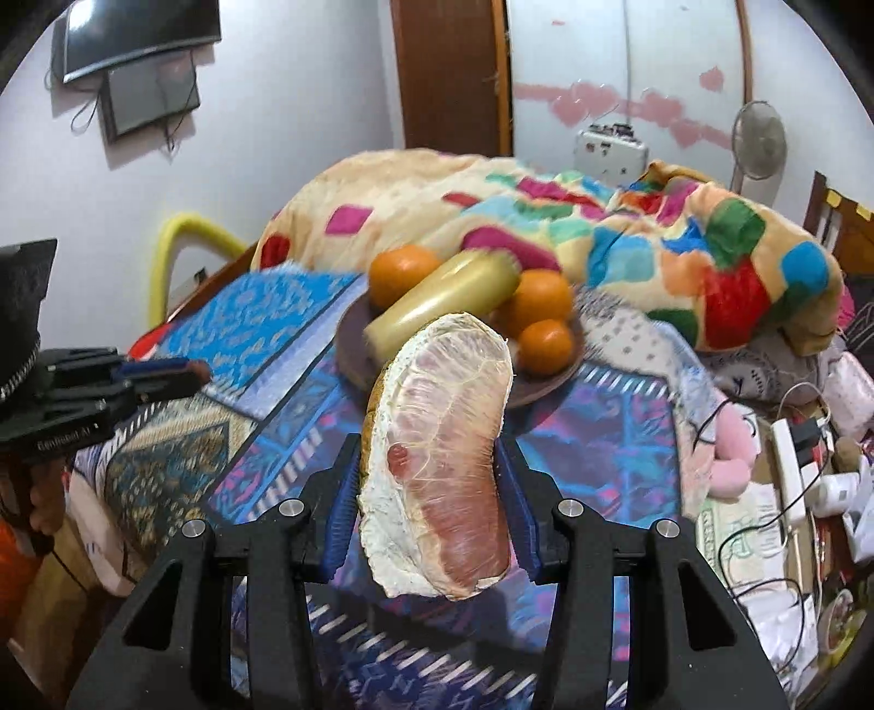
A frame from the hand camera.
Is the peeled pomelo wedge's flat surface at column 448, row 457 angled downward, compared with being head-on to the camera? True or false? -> False
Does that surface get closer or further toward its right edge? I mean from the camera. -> Further
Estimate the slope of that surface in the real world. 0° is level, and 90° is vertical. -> 35°
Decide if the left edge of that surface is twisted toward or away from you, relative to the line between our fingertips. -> Toward
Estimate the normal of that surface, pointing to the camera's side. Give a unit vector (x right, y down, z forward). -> [0.40, -0.40, -0.83]
